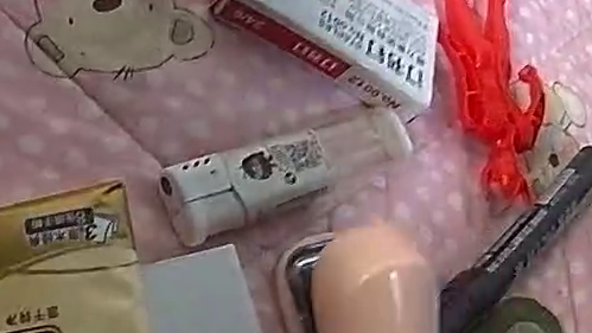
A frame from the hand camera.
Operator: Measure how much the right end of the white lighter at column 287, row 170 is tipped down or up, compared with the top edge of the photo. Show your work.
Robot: Ends: right column 404, row 124; left column 169, row 216
Result: Up by 21 deg
